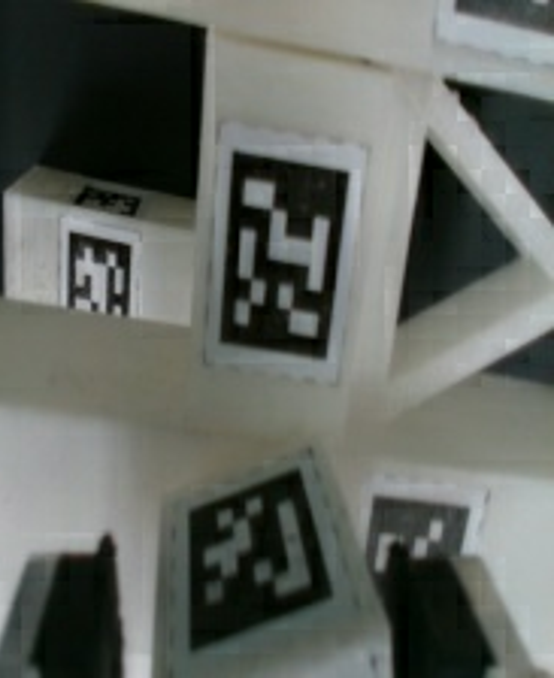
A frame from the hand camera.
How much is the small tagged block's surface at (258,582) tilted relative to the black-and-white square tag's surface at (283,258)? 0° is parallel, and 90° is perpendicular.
90 degrees.

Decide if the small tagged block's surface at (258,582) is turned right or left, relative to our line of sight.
Left.

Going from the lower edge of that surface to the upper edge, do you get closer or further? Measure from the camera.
Further.

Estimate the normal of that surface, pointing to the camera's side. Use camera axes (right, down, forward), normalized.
x=-0.13, y=-0.91, z=-0.40

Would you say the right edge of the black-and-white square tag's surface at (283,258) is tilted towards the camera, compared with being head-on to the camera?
No.

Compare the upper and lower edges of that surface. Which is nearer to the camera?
Upper.

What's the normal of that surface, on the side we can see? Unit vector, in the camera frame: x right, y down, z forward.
x=0.14, y=0.38, z=-0.91

